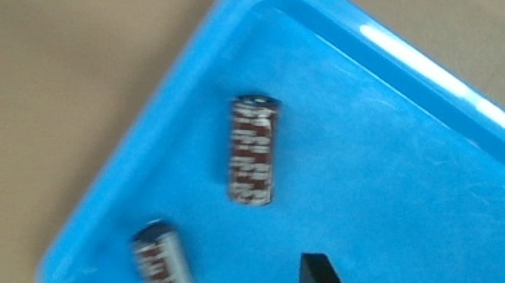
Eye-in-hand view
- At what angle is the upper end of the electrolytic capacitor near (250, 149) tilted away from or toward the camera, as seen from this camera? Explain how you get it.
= Ends: upper (251, 95); lower (249, 205)
Axis, lower to upper (right, down, forward): x=0.03, y=-0.96, z=-0.27
Result: 17 degrees toward the camera
